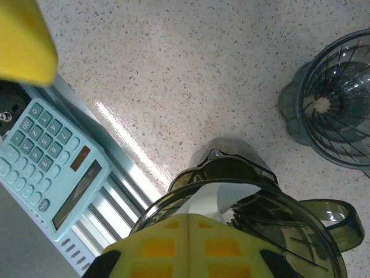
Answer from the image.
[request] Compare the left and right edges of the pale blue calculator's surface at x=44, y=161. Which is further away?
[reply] the left edge
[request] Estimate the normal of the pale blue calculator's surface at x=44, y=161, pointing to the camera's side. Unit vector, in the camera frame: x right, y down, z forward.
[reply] (-0.17, -0.01, -0.99)
